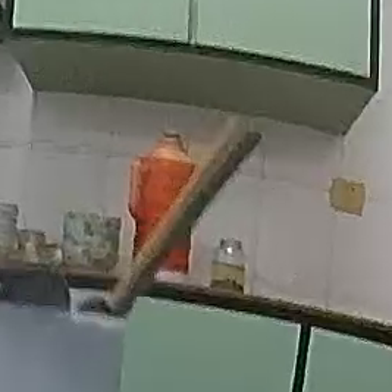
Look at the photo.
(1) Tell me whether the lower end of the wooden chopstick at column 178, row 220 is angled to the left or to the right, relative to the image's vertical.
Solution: Left.
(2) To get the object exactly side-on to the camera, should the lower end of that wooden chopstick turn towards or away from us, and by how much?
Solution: Turn it 6° away from us.
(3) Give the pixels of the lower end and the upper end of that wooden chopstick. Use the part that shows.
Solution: column 106, row 317 and column 251, row 124
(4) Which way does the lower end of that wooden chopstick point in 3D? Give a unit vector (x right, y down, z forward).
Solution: (-0.58, 0.81, -0.13)
